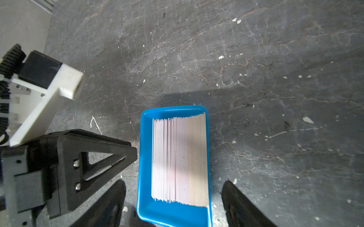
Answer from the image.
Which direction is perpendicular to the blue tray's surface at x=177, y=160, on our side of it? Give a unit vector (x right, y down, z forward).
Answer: [-0.34, -0.12, -0.93]
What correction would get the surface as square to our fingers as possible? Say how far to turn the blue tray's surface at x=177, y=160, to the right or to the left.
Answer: turn it 26° right
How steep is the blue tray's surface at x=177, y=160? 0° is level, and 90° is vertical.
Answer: 2°
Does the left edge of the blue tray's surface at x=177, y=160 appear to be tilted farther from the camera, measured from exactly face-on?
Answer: yes
